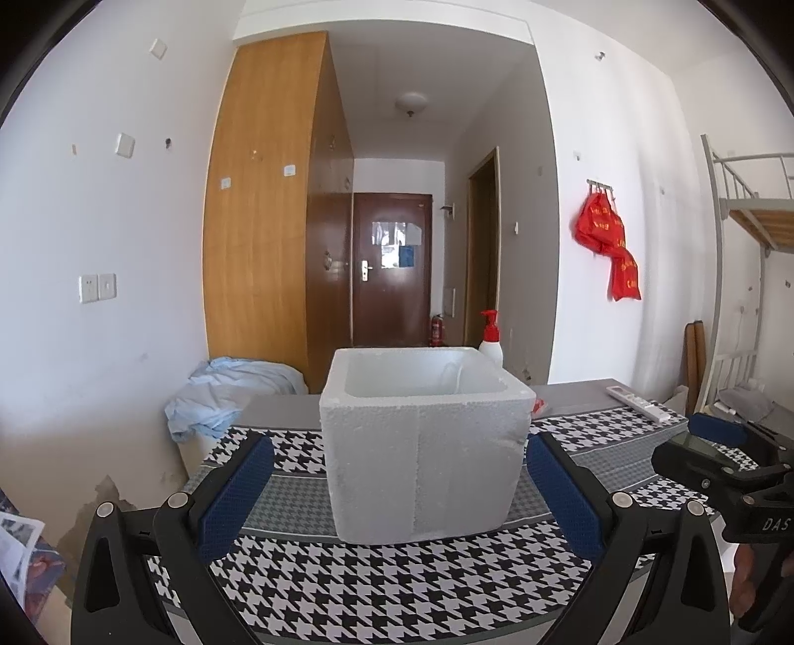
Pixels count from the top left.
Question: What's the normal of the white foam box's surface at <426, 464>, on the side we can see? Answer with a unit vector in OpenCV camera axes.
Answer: (0.11, 0.17, -0.98)

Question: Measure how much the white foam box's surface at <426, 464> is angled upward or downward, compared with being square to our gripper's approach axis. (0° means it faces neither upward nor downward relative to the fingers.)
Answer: 2° upward

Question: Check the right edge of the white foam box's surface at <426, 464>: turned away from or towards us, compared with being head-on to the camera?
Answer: away from us

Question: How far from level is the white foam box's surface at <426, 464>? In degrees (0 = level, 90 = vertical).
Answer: 90°

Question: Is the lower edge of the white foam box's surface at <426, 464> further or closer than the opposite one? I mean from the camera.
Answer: further

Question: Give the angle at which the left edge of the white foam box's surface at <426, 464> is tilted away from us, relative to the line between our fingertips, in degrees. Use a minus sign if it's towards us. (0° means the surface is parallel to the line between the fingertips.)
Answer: -6

